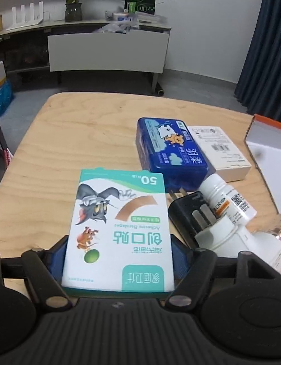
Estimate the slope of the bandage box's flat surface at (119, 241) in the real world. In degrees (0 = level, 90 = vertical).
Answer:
2°
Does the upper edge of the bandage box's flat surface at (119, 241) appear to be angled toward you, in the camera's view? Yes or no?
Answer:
no
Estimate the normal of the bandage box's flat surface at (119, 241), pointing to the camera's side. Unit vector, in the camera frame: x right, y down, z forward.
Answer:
[0.10, -0.66, -0.75]
